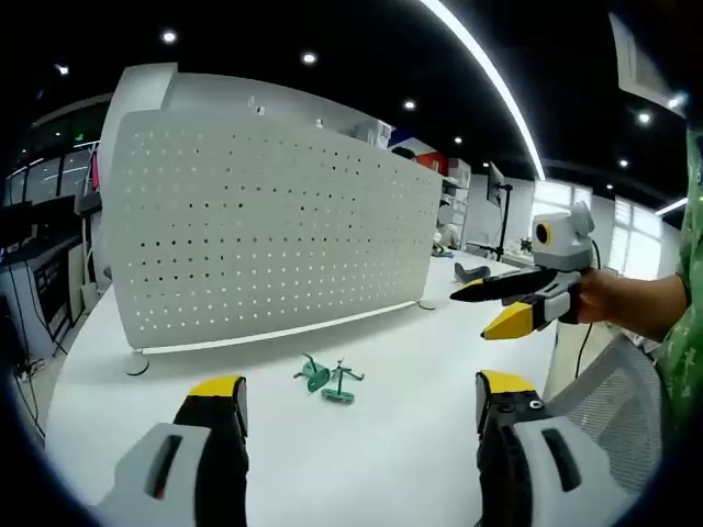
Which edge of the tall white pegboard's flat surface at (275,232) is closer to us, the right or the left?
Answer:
Left
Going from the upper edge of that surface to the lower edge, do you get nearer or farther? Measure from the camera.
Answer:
Farther
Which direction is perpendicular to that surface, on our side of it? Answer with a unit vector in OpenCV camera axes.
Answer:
[0.59, 0.26, -0.76]
